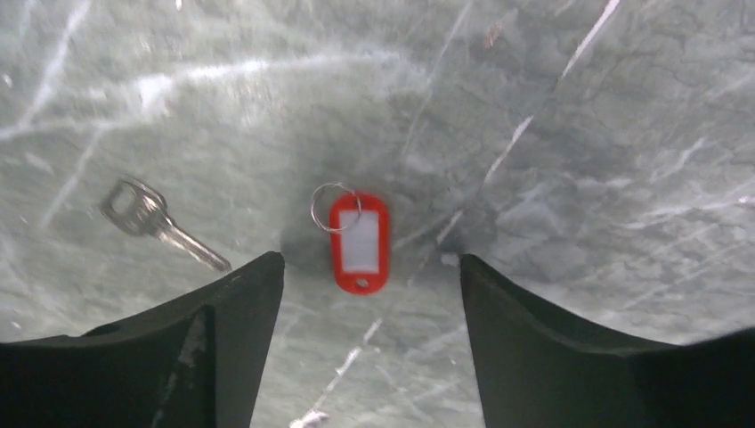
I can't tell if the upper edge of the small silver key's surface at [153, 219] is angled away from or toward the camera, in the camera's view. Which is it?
toward
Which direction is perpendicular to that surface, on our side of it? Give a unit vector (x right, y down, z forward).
(-0.06, 0.50, -0.86)
